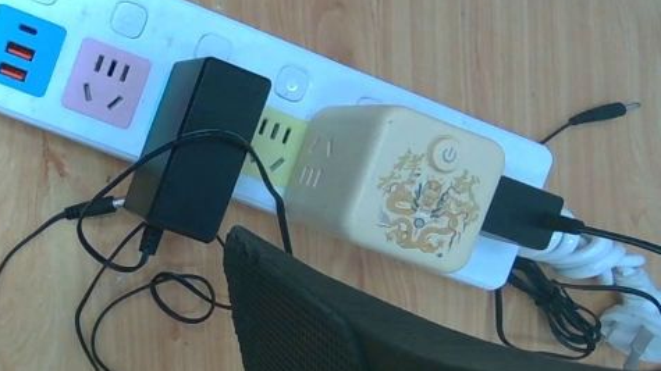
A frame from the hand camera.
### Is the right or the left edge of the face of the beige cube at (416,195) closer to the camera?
The left edge

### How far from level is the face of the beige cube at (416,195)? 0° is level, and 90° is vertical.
1 degree

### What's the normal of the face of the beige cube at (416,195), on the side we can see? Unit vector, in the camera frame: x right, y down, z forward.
[0.48, 0.10, -0.87]

